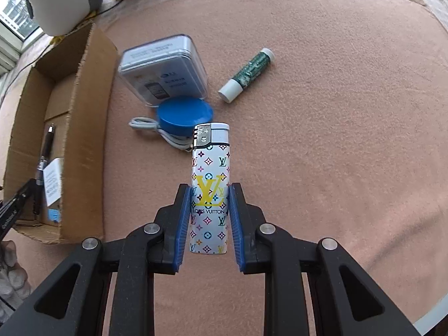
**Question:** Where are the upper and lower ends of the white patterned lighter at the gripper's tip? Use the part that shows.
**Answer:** (x=212, y=122) and (x=207, y=254)

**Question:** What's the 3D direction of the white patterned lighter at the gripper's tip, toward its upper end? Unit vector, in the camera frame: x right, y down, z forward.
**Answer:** x=0.02, y=-0.99, z=0.15

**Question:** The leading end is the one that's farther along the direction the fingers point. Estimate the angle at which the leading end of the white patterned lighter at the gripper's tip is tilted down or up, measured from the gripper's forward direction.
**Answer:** 58 degrees up

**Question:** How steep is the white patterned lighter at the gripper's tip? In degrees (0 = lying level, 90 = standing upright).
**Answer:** 1 degree

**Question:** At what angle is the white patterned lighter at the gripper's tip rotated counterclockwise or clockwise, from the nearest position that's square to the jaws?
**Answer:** 2 degrees clockwise

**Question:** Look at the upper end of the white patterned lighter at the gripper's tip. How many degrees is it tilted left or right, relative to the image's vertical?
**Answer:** 2 degrees right

